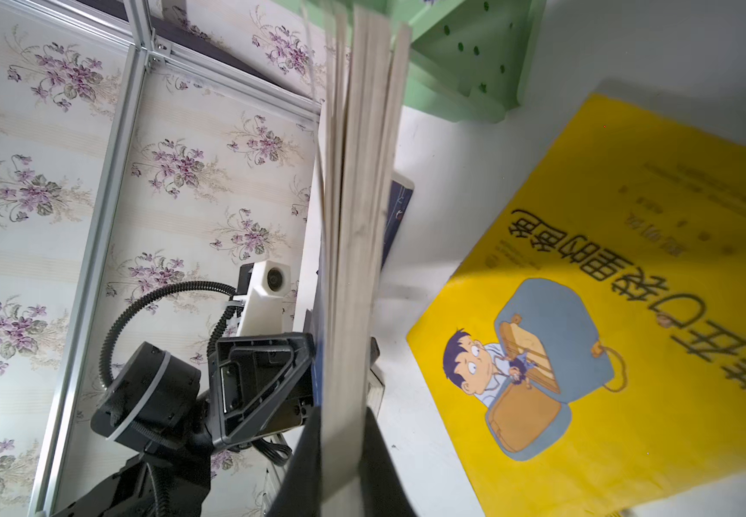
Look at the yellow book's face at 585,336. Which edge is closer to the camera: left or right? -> Right
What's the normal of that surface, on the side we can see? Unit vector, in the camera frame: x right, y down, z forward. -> x=-0.84, y=-0.09, z=-0.53
